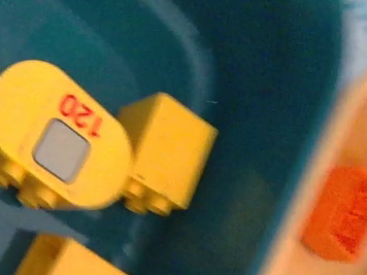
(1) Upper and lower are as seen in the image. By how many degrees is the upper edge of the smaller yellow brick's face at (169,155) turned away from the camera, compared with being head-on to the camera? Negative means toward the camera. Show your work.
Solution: Normal (right, down, forward): (0.65, -0.12, -0.75)
Result: 7
